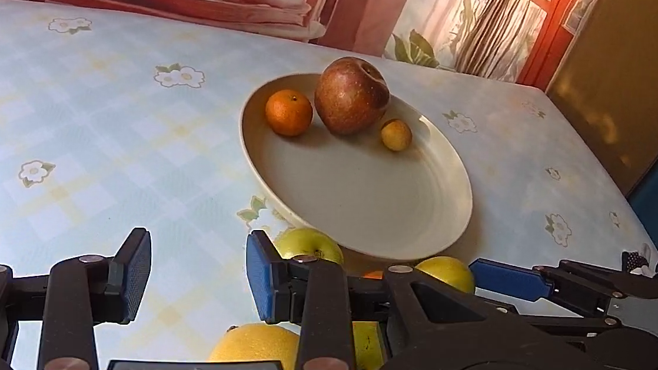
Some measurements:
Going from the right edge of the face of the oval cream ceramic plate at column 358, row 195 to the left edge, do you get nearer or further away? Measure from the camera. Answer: nearer
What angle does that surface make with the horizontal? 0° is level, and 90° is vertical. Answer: 1 degree
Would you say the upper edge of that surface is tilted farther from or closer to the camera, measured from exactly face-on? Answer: farther
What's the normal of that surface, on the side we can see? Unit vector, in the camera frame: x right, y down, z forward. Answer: [0.35, -0.65, -0.68]
